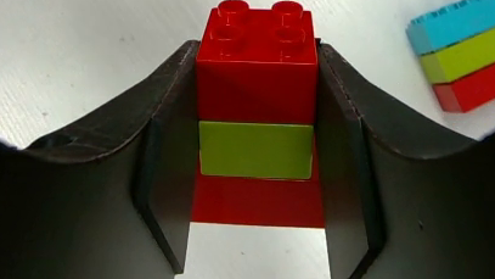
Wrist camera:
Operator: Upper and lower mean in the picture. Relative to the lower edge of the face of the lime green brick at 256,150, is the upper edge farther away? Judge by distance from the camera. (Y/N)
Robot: N
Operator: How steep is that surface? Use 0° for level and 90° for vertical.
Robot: 34°
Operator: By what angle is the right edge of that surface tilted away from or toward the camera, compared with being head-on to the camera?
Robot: toward by 4°
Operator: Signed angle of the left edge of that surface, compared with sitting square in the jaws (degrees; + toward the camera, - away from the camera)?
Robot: -2
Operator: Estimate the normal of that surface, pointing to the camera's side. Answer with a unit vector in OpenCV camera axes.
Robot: x=-0.07, y=0.61, z=-0.79
